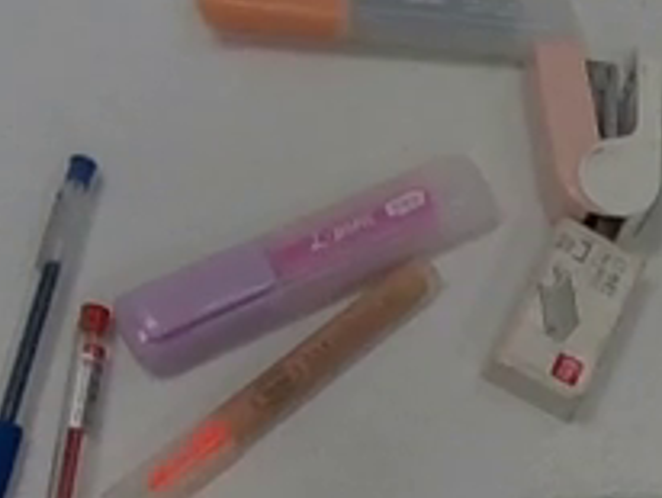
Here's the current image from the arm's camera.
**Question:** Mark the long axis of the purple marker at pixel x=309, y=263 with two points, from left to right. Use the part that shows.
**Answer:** x=127, y=347 and x=486, y=182

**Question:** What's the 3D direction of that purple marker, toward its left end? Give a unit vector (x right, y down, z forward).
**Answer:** (-0.87, 0.40, -0.29)

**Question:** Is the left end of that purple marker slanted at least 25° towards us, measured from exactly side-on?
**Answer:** nope

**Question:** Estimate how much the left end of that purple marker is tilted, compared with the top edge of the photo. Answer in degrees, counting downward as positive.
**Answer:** 25

